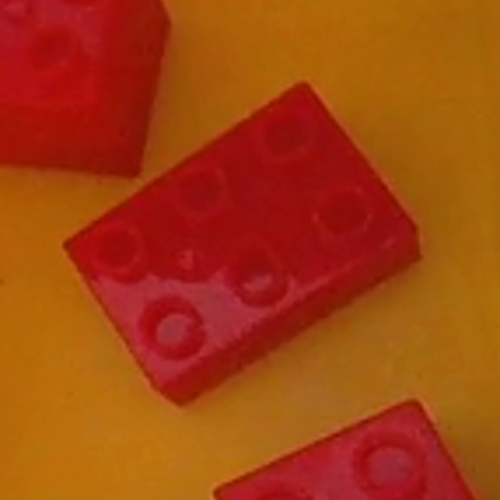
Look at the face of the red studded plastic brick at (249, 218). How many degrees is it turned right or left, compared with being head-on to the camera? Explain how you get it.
Normal (right, down, forward): (-0.09, -0.20, -0.97)
Result: Left by 6°
